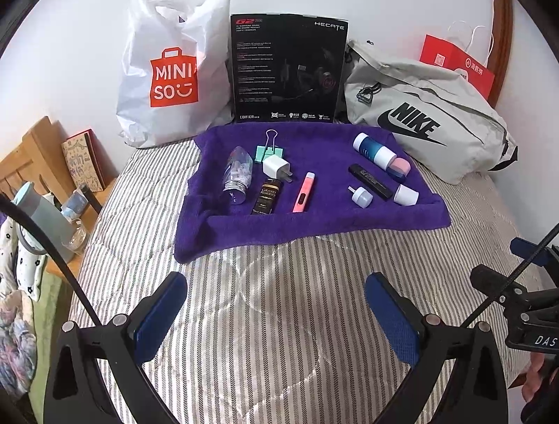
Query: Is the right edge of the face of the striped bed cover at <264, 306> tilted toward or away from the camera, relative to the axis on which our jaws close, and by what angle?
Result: 0°
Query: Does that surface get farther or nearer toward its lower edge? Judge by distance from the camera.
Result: Nearer
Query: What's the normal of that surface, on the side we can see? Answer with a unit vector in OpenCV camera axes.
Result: (0.03, -0.63, -0.78)
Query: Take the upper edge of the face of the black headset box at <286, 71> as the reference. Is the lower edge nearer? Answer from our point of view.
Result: No
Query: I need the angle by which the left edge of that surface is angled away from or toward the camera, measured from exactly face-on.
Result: Toward by 6°
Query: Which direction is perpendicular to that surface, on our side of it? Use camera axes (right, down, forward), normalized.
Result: (0.07, 0.77, -0.64)
